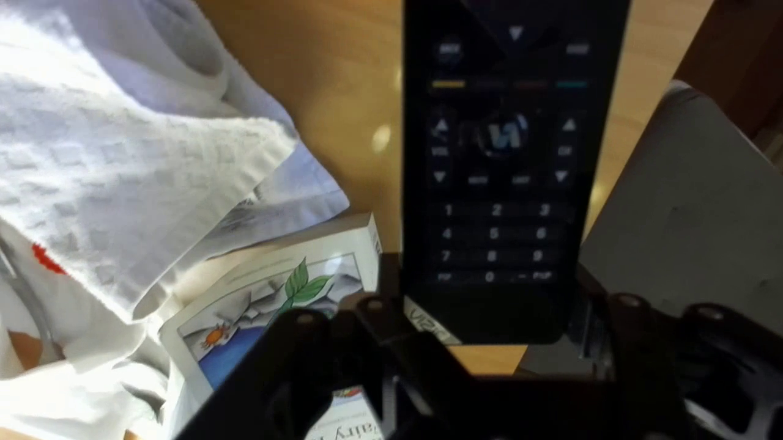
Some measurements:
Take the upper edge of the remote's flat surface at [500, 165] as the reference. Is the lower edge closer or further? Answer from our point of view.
Further
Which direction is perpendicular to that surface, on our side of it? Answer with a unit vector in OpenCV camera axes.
[0.00, 0.41, -0.91]
